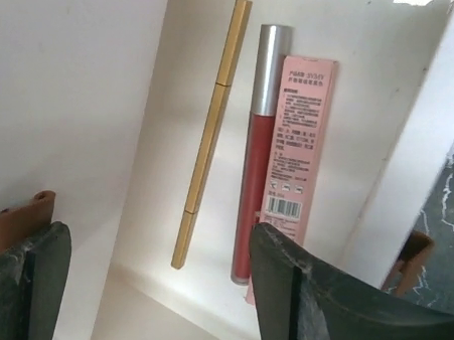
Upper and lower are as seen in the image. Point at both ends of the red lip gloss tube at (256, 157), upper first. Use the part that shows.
(277, 25) and (236, 283)

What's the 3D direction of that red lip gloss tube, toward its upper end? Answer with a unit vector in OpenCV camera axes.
(0.12, -0.92, -0.37)

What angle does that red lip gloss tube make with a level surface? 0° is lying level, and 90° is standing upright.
2 degrees.

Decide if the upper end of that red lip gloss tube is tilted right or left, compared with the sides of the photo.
Right.

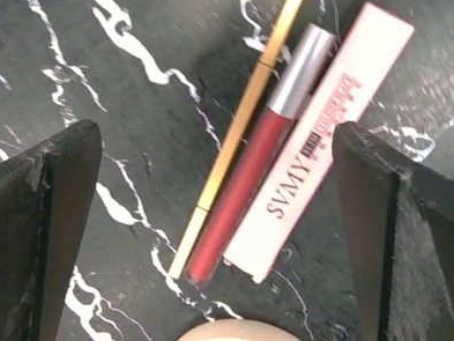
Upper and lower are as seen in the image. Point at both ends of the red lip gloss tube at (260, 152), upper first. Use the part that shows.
(325, 31) and (190, 282)

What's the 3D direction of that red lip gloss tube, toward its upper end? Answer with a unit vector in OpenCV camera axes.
(0.43, -0.81, -0.40)

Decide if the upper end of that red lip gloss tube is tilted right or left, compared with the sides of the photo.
Right.

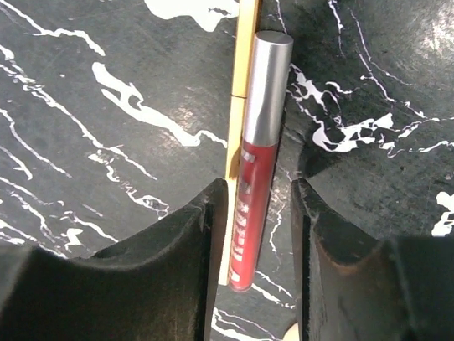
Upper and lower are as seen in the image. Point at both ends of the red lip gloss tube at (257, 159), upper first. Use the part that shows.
(275, 31) and (240, 291)

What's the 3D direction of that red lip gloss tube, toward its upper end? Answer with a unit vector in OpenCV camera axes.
(0.06, -0.80, -0.59)

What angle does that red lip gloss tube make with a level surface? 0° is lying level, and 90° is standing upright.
2 degrees.

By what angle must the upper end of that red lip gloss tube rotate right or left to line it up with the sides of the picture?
Turn it left by 8 degrees.

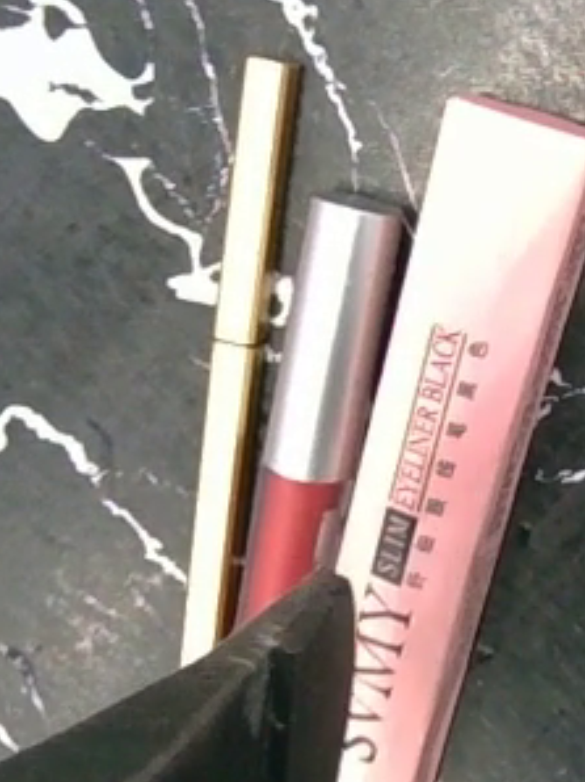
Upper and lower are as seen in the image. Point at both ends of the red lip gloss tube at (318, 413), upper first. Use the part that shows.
(365, 200) and (272, 626)

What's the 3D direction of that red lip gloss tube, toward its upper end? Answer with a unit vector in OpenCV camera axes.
(0.20, -0.93, -0.31)

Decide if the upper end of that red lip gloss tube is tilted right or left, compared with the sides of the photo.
Right.

